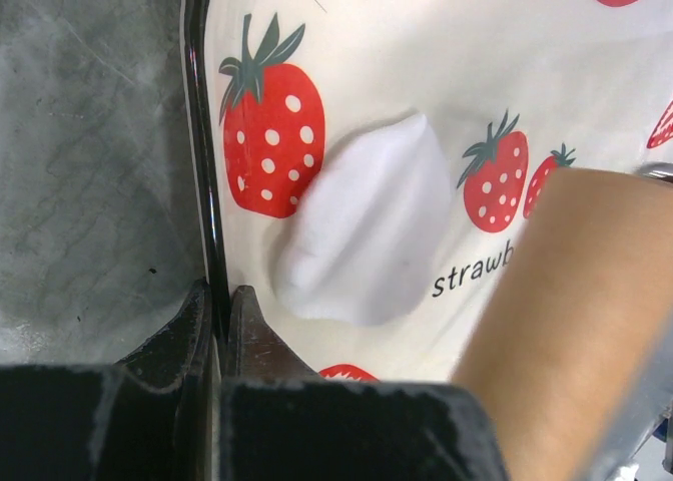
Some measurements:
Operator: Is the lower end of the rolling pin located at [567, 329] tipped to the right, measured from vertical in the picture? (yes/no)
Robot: No
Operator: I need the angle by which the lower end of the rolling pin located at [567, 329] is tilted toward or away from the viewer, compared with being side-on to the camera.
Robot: Away from the viewer by 7°
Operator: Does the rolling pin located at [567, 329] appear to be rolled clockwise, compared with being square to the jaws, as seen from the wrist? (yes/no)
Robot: Yes
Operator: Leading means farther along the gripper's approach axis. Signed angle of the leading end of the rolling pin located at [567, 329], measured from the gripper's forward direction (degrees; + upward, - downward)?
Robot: 47
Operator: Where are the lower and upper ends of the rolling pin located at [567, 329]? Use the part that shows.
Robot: [512, 479] and [623, 174]
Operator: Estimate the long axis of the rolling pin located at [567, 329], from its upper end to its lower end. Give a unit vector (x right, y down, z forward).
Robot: [-0.26, 0.96, 0.08]
